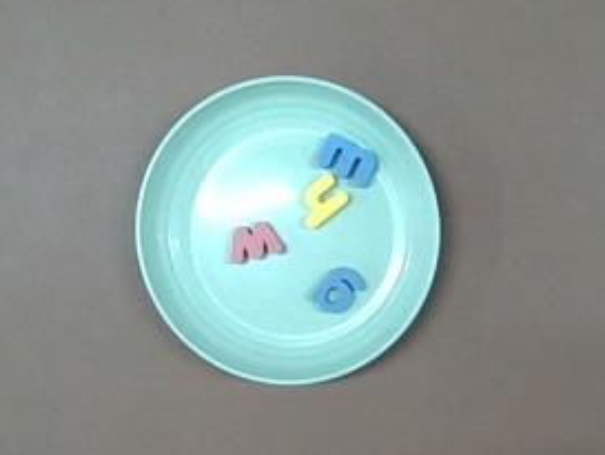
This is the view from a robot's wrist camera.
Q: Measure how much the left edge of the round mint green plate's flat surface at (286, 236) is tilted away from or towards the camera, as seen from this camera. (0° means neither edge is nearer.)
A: Away from the camera by 8 degrees
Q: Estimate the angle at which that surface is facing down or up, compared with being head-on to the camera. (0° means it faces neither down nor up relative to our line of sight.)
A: Up by 2 degrees
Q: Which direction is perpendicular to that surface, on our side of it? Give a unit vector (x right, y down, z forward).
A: [-0.12, -0.04, -0.99]
